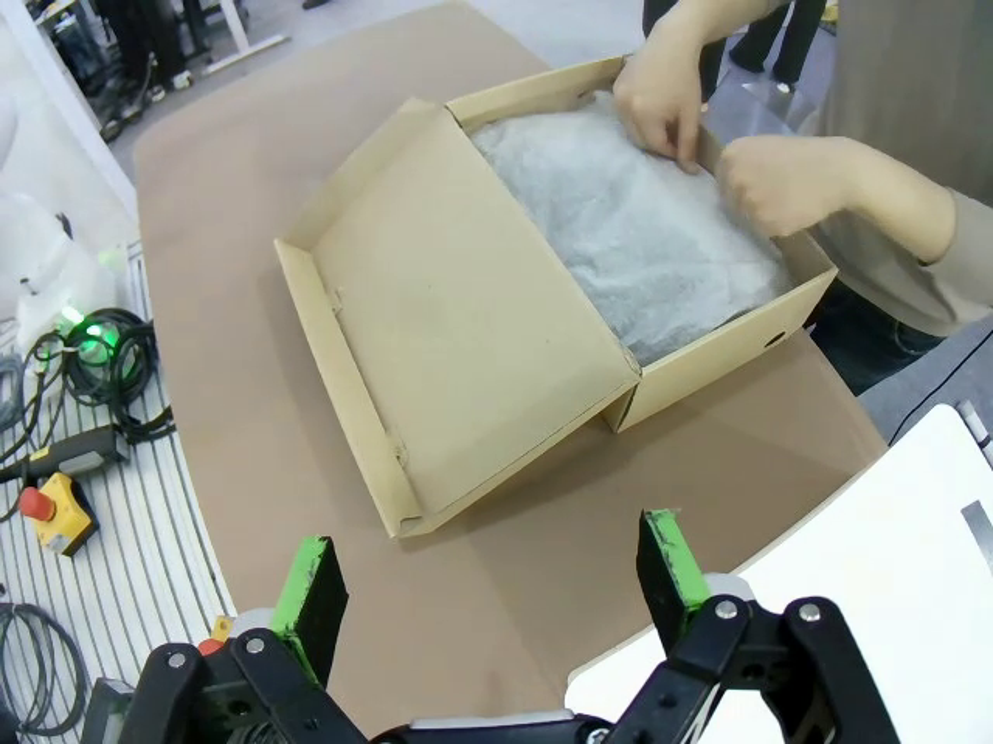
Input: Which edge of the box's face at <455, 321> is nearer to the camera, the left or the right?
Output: Right.
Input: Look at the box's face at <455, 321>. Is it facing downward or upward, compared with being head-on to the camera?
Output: Up.
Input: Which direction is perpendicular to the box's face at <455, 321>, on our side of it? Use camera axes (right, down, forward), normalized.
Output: x=-0.55, y=-0.09, z=-0.83
